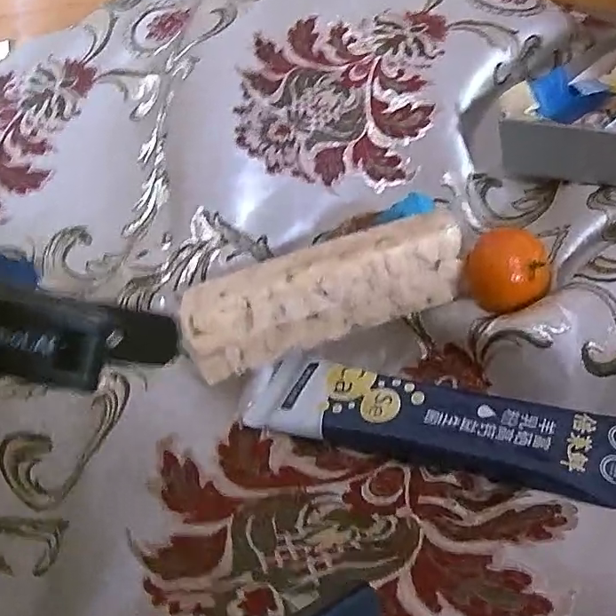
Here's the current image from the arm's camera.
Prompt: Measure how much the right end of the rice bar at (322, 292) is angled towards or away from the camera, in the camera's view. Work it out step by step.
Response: Ends: right (467, 247); left (181, 345)
Axis, left to right (right, down, forward): [0.94, -0.31, -0.12]
Result: 5° towards

